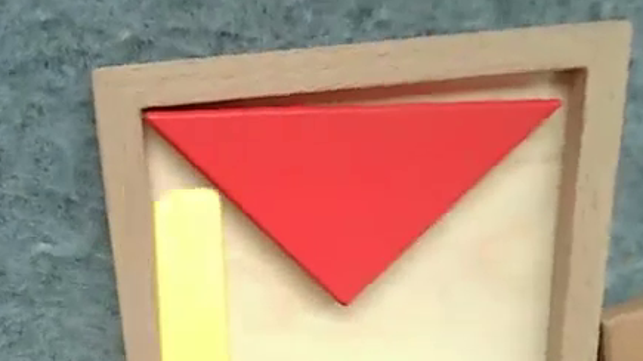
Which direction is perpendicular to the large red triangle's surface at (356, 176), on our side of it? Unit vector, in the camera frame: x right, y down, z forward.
(0.14, 0.08, -0.99)
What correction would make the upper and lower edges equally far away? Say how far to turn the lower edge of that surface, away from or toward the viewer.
Turn it 4° toward the viewer
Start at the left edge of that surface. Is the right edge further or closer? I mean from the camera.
Further
